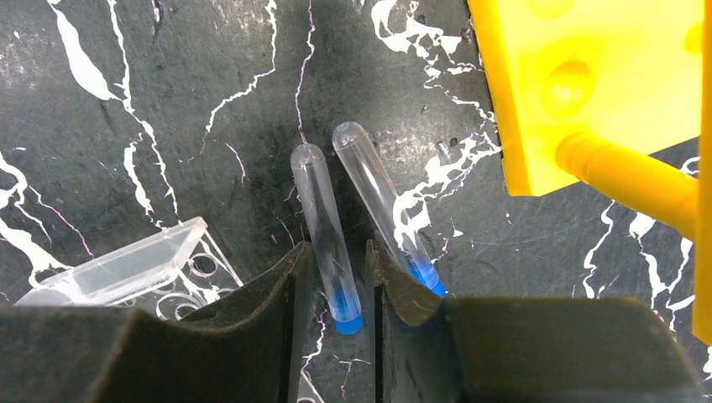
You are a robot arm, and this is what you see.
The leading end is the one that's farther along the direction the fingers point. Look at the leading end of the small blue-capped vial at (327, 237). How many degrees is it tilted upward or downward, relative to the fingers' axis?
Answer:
up by 64°
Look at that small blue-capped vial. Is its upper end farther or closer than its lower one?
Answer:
closer
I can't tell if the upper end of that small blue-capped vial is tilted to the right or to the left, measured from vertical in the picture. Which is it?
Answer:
left
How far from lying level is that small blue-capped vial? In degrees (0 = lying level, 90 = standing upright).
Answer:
2°
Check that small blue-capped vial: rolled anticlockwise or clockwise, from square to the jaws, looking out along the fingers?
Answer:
anticlockwise
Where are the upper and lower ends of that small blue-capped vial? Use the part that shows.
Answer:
(302, 144) and (352, 333)
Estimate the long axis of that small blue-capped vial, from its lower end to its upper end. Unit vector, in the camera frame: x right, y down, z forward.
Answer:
(-0.20, -0.90, -0.39)
